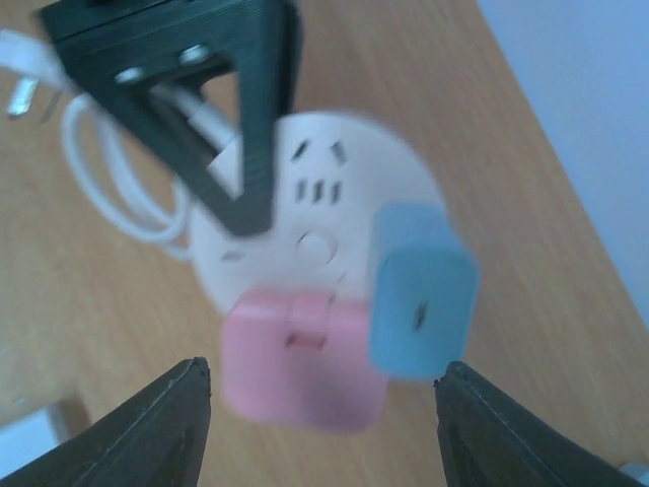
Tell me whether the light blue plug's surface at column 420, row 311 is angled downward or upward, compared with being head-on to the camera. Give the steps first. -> Normal (right, down, forward): x=-0.06, y=0.37, z=-0.93
Result: down
